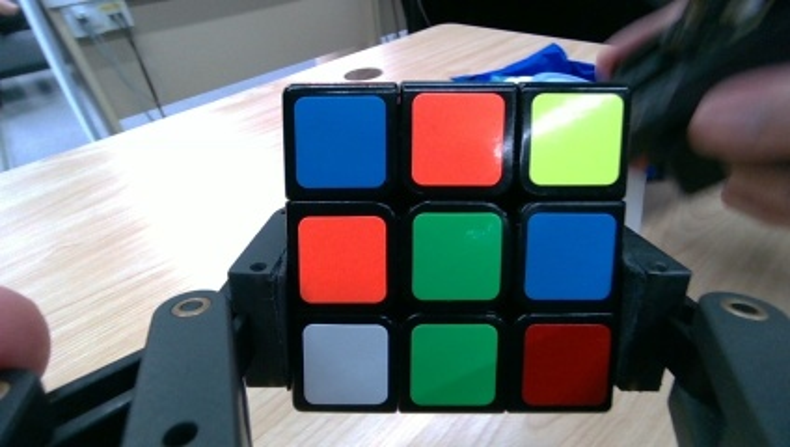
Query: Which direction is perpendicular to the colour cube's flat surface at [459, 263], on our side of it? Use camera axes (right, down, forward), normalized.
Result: [-0.05, 0.10, -0.99]
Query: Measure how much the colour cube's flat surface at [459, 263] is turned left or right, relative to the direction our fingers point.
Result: left by 3°
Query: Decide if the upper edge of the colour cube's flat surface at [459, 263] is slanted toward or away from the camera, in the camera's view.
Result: toward the camera
